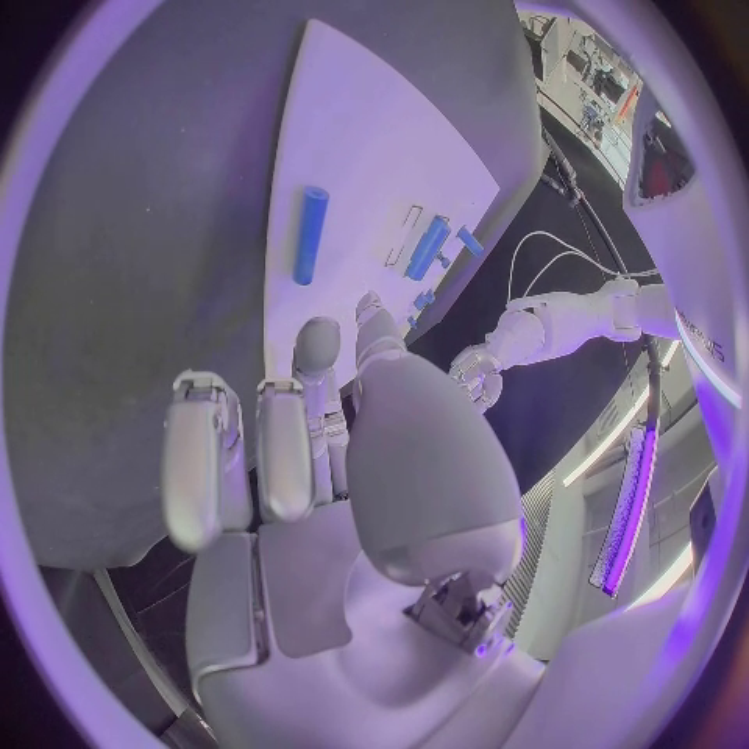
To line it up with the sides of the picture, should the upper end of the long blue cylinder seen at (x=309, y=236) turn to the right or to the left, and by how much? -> Turn it 9 deg to the left.
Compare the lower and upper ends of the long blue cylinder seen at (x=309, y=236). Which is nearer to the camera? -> The upper end.
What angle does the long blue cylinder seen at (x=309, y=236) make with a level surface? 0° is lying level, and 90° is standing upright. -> 1 deg.
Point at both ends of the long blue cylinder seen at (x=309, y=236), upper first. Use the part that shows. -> (x=318, y=188) and (x=302, y=285)
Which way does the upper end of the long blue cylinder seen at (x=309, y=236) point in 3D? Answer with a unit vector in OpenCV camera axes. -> x=0.36, y=-0.54, z=-0.76
